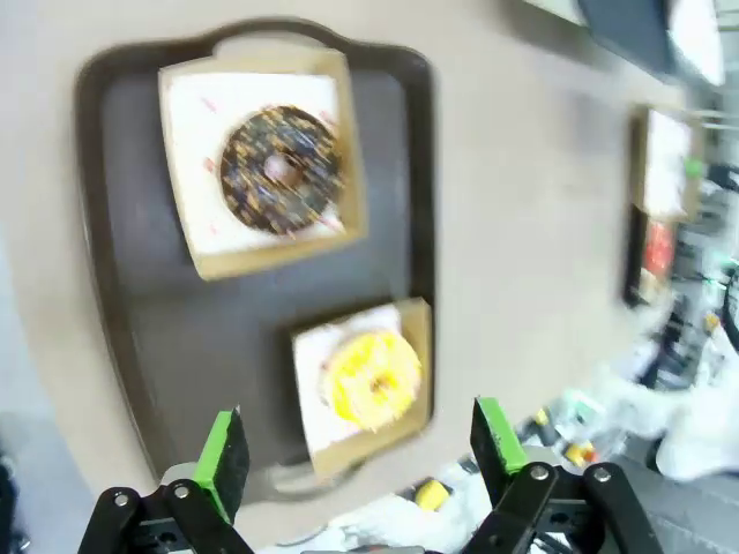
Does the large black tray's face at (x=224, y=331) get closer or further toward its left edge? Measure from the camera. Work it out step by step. Normal (right, down, forward): (0.51, 0.22, -0.83)
Result: Closer
